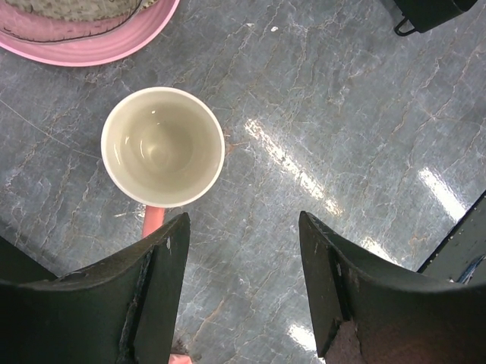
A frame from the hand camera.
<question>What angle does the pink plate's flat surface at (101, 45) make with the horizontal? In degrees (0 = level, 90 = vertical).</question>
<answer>17 degrees.</answer>
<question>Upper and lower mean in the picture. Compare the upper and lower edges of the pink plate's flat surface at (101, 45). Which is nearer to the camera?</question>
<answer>Lower.</answer>
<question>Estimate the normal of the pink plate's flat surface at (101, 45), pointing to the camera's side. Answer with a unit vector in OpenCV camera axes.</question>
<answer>x=0.15, y=-0.17, z=-0.97</answer>
